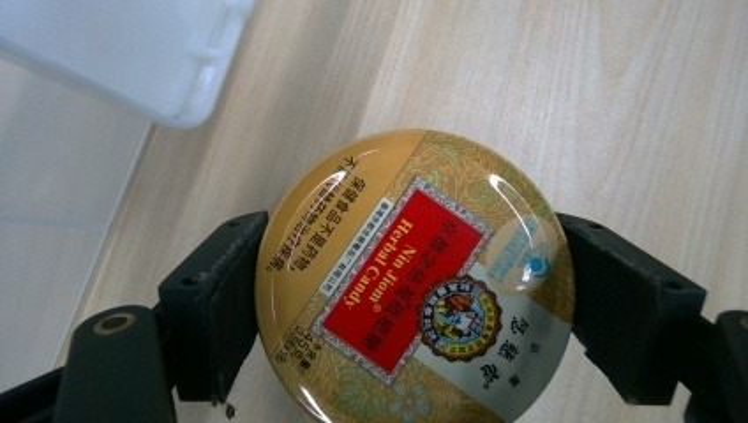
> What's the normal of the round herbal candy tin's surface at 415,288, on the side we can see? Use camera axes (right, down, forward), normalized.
[0.00, -0.08, -1.00]
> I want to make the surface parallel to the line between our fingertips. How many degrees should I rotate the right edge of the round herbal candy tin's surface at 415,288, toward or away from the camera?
0 deg
